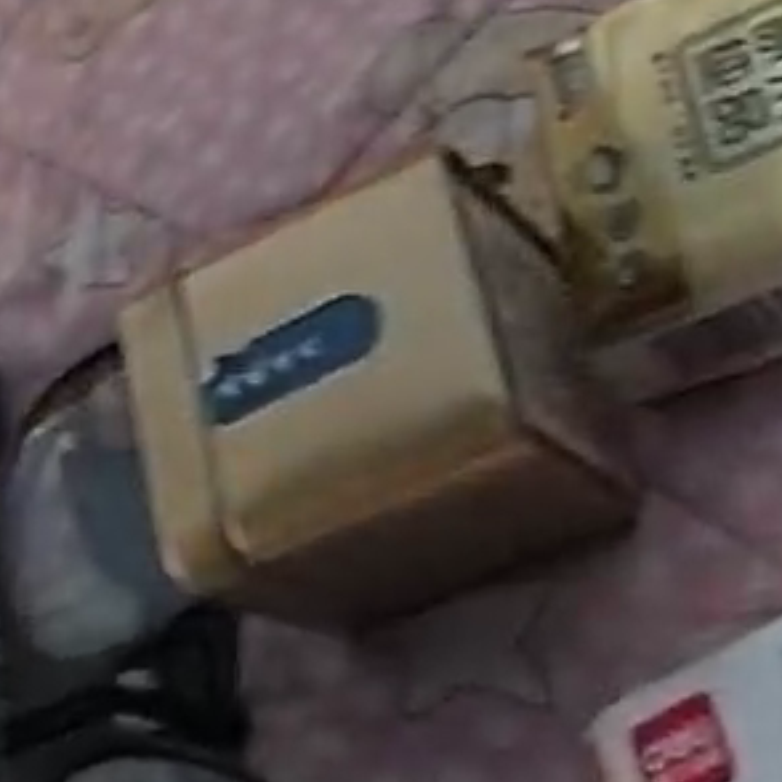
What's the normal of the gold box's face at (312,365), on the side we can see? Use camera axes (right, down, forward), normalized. (-0.46, -0.28, -0.84)
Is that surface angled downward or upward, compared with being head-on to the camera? upward
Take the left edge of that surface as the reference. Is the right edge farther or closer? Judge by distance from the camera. closer
